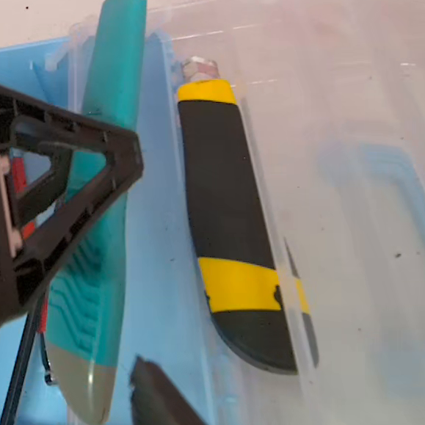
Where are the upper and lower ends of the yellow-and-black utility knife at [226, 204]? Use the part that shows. [197, 56] and [259, 373]
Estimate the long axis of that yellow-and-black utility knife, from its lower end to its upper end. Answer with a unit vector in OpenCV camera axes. (-0.12, -0.87, 0.47)
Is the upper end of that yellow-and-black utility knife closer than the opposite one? No.
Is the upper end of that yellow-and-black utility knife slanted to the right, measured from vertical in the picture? No.
